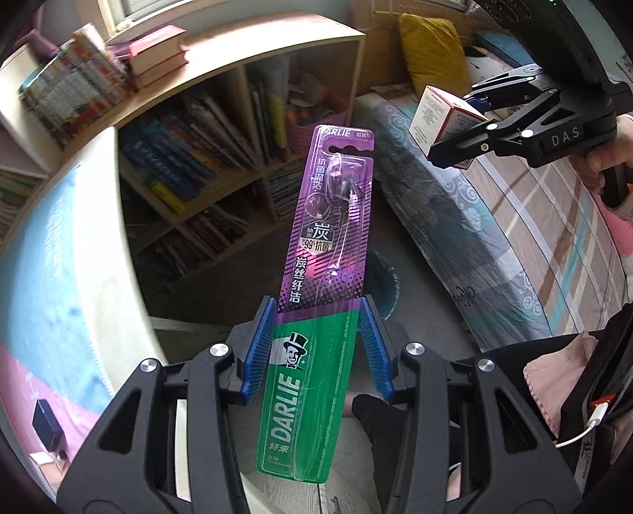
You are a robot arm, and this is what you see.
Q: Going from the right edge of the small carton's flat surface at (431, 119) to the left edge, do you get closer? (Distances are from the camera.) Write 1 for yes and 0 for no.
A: 0
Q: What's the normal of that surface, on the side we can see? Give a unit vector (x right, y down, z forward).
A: (-0.99, -0.03, -0.15)
